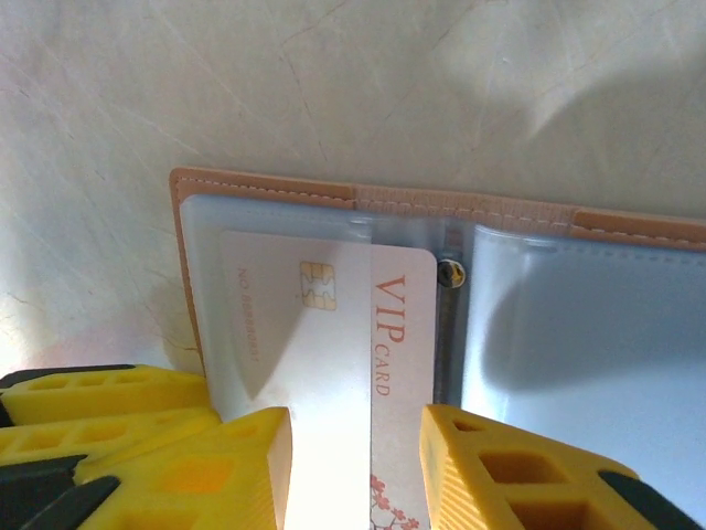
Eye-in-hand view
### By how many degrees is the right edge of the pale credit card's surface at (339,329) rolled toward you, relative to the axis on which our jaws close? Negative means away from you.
24

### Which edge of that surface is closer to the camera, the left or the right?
right

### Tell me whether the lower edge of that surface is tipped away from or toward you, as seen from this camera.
away

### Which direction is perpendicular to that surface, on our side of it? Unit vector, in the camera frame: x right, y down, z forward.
[-0.40, 0.28, -0.87]

